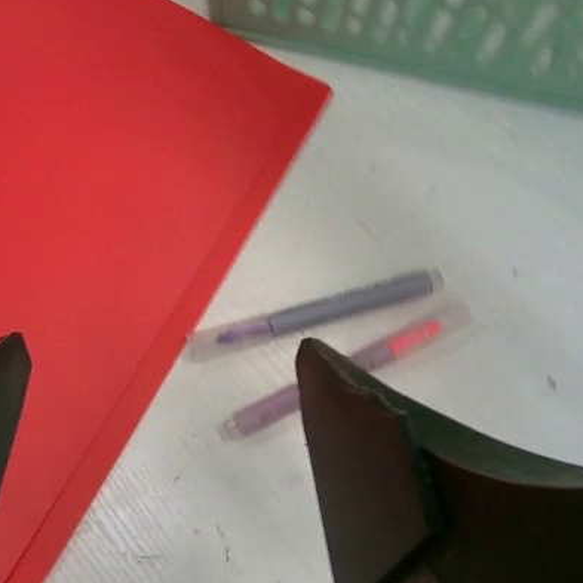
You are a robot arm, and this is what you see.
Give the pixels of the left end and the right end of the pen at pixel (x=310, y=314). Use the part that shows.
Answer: (x=189, y=348) and (x=441, y=278)
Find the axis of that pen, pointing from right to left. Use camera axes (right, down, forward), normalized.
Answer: [-0.96, 0.27, -0.12]
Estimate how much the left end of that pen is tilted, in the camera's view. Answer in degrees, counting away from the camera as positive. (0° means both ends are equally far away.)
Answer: -8
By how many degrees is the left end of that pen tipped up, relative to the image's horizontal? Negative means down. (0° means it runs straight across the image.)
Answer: -16
